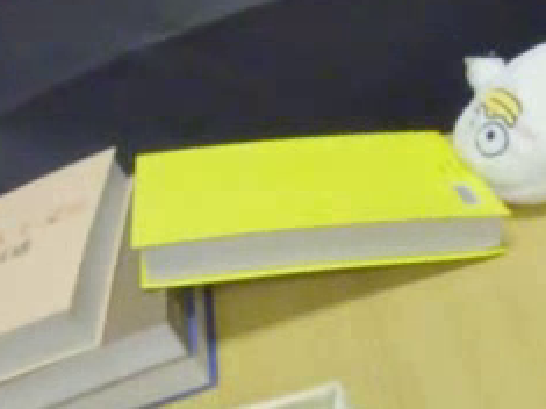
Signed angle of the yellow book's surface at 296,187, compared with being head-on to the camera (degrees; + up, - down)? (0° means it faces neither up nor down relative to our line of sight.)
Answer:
62
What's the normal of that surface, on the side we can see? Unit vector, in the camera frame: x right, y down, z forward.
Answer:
(-0.04, -0.87, -0.49)
